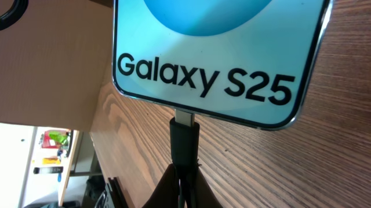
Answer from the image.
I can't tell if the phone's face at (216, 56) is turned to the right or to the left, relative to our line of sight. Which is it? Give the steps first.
Normal (right, down, forward): [-0.39, 0.19, -0.90]
Result: To the left

